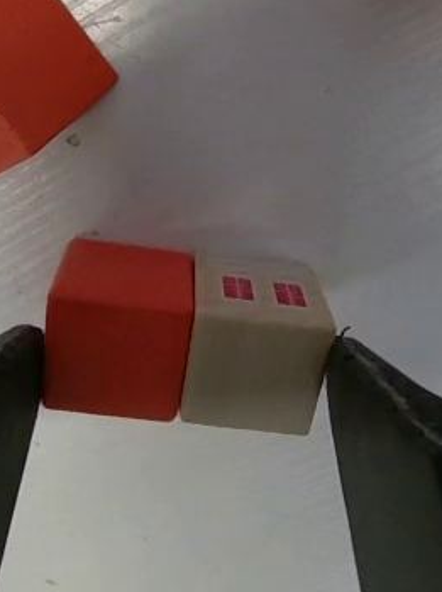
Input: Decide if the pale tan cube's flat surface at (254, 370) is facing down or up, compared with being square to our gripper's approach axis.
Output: Up
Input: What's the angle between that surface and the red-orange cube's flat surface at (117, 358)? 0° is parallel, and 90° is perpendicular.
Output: 2°
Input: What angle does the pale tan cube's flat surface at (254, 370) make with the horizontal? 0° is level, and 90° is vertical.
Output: 0°
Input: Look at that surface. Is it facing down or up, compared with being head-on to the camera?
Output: Down
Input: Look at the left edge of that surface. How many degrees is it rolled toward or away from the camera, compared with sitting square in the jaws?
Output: Toward by 2°
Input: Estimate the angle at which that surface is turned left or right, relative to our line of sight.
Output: Right by 6°
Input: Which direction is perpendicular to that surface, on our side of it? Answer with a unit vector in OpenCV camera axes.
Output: x=0.05, y=0.46, z=-0.89
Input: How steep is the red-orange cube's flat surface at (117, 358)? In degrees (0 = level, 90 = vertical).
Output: 2°
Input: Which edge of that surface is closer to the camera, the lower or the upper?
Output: Upper
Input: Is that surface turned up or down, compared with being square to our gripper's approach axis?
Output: Up
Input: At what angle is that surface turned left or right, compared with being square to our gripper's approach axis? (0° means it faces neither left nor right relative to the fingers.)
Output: 0°
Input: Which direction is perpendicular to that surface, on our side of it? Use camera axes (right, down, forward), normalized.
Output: x=0.01, y=0.44, z=-0.90
